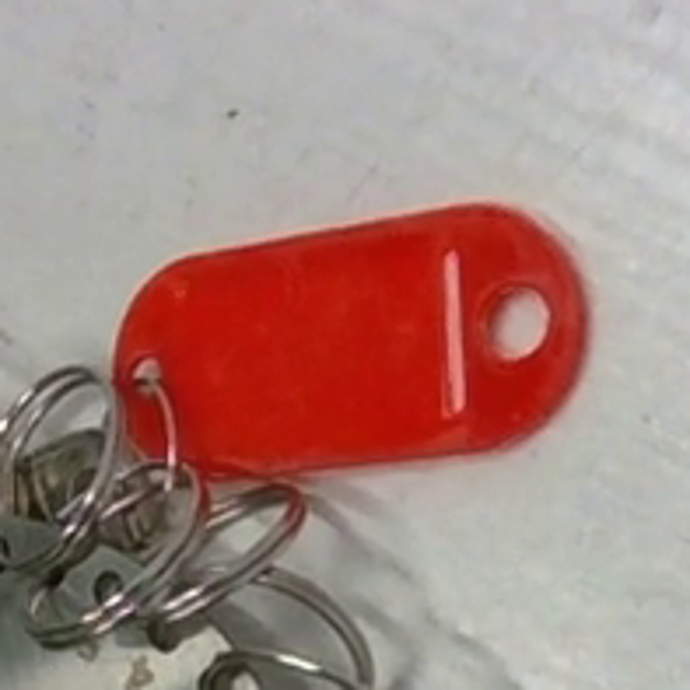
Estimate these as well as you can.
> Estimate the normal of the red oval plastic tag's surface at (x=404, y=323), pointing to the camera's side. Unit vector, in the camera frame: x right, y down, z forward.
[-0.36, -0.18, -0.92]
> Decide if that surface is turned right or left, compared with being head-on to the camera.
Left
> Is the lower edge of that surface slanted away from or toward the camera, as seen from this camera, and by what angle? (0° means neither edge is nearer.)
Toward by 12 degrees
